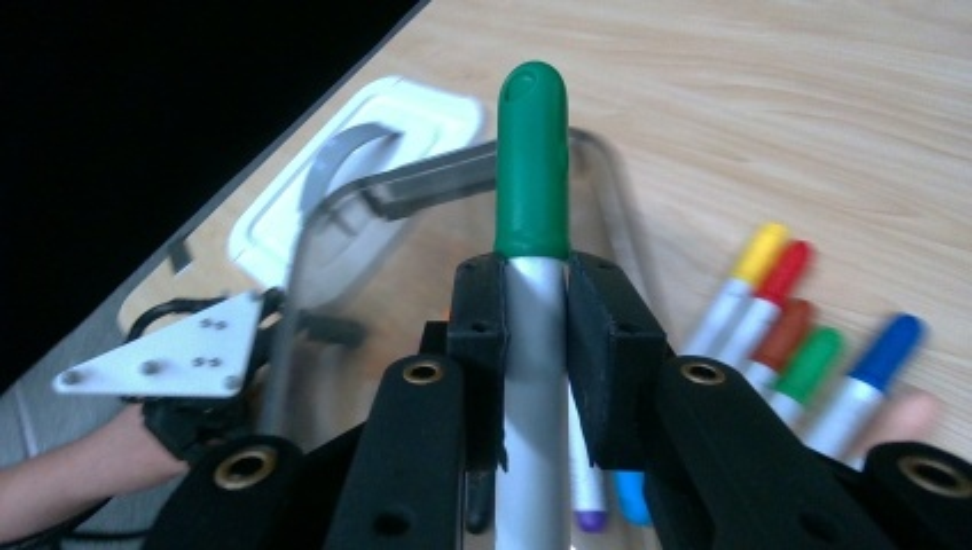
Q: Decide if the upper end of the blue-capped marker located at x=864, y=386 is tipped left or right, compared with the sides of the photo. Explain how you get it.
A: Ends: upper x=913, y=316; lower x=819, y=452
Result: Right
